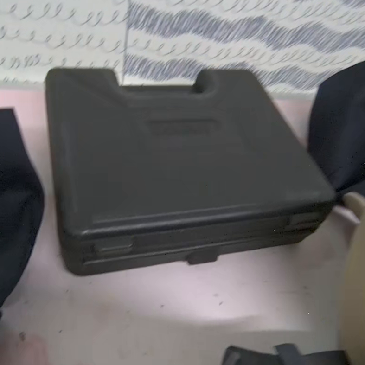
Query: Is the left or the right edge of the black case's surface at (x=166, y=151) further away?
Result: right
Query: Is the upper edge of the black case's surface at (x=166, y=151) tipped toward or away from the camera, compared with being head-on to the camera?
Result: away
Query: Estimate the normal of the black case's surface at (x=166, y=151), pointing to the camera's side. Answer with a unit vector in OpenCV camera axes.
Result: [0.25, -0.64, -0.73]
